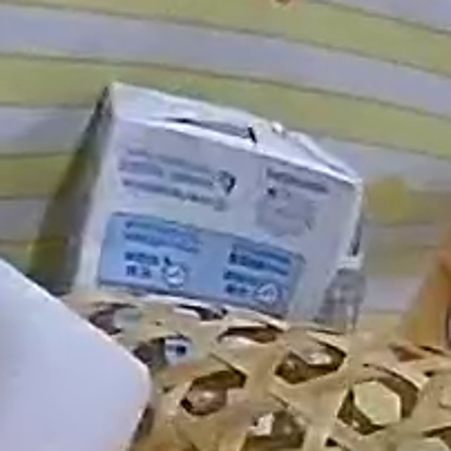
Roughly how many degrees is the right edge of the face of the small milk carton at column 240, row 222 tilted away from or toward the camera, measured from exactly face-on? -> Away by 6°
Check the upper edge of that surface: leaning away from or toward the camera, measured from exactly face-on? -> Toward
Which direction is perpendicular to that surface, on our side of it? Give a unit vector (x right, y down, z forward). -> x=0.08, y=0.46, z=-0.88
